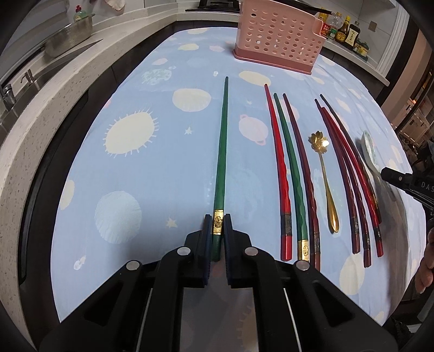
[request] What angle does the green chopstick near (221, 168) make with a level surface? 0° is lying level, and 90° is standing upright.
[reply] 0 degrees.
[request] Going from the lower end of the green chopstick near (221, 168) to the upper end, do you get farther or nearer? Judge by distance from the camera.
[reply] Farther.
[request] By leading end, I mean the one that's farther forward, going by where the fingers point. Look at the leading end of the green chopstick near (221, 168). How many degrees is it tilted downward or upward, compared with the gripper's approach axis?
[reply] 46 degrees upward.
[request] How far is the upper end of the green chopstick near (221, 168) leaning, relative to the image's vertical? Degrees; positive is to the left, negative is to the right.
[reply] -4
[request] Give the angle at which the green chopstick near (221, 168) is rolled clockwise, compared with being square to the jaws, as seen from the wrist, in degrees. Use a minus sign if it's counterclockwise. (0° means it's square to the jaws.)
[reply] 5
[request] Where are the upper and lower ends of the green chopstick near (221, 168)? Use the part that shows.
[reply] (226, 76) and (215, 261)
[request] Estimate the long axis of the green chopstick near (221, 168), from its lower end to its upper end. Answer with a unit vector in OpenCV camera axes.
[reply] (0.07, -0.88, 0.47)
